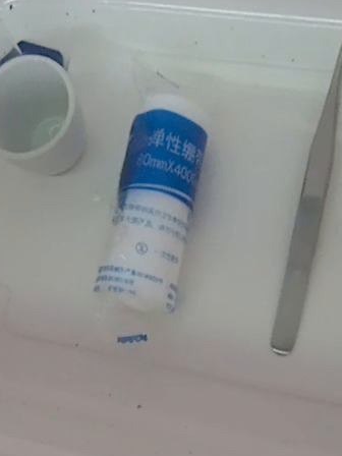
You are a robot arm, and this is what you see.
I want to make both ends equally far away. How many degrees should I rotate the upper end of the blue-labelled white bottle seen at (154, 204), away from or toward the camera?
turn it 17 degrees toward the camera
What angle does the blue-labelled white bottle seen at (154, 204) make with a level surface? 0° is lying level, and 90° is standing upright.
2 degrees
